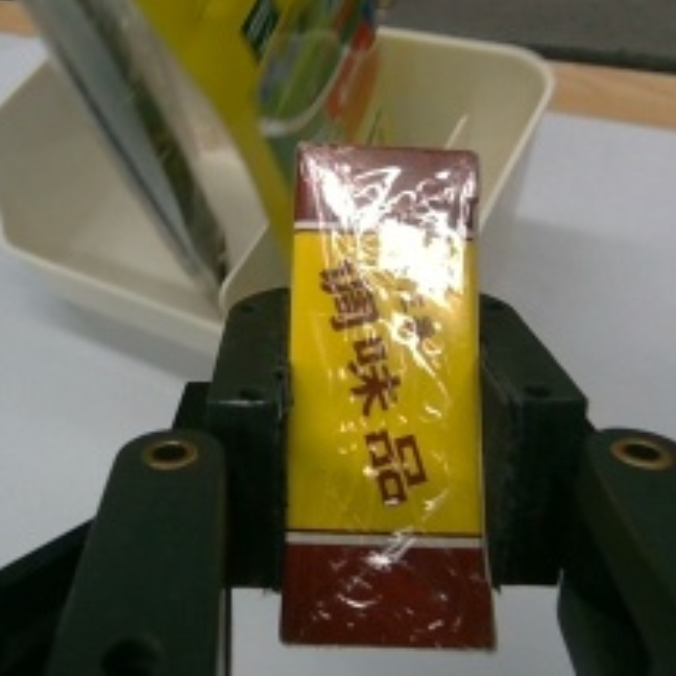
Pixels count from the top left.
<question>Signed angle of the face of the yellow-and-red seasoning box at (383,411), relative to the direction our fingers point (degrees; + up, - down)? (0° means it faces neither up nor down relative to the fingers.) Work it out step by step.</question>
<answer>Normal (right, down, forward): (0.01, -0.17, -0.99)
Fingers: (-0.05, -0.36, 0.93)
Result: 31</answer>
